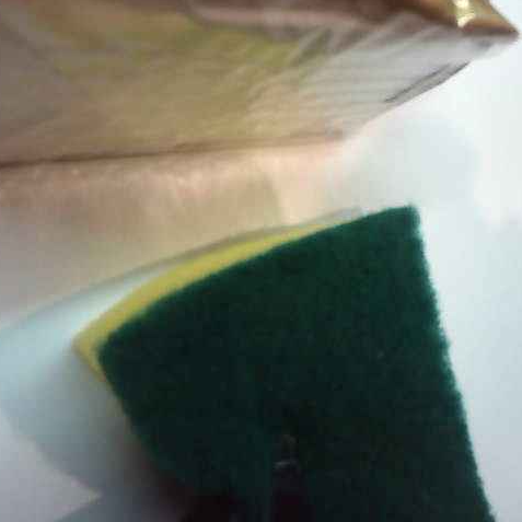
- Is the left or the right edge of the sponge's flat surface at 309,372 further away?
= the right edge
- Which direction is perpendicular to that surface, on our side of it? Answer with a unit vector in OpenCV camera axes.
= x=0.32, y=-0.07, z=-0.94
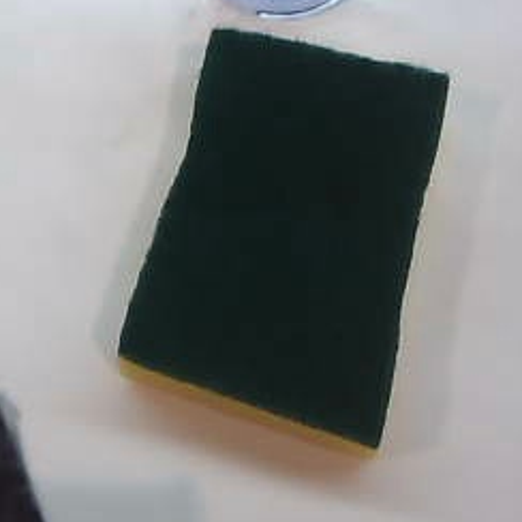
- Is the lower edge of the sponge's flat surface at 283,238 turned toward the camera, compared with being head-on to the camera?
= yes
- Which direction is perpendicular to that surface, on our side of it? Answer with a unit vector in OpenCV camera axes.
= x=0.01, y=-0.19, z=-0.98
